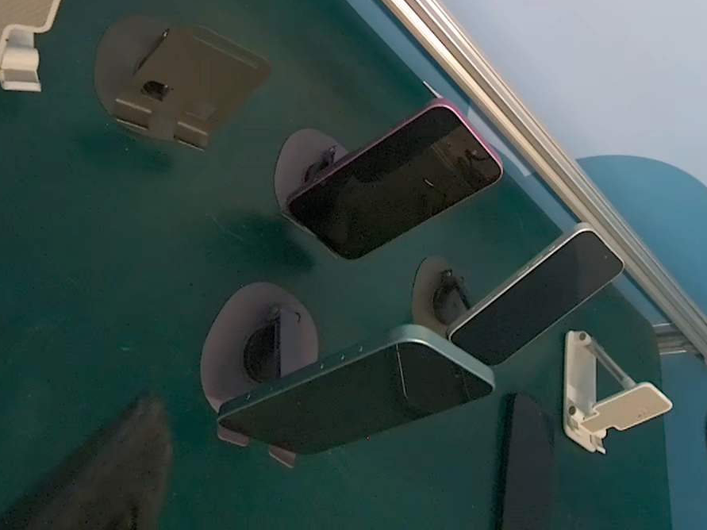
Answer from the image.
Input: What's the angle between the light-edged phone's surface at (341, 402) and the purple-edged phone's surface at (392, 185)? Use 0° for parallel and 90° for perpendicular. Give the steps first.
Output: Normal (right, down, forward): x=-0.16, y=0.80, z=-0.58
Other normal: x=-0.22, y=0.74, z=-0.64
Result: 6 degrees
